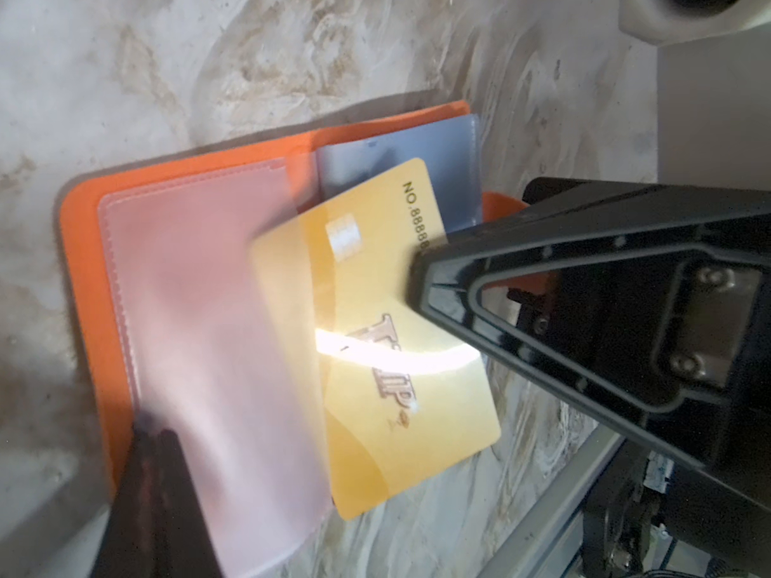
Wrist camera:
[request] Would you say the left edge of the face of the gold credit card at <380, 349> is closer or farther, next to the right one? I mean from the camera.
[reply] Closer
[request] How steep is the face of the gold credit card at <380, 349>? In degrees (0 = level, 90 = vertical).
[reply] 22°
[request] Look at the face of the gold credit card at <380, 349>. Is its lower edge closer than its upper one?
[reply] No
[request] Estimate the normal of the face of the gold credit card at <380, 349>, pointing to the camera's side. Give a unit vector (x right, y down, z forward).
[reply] x=0.58, y=0.23, z=-0.78
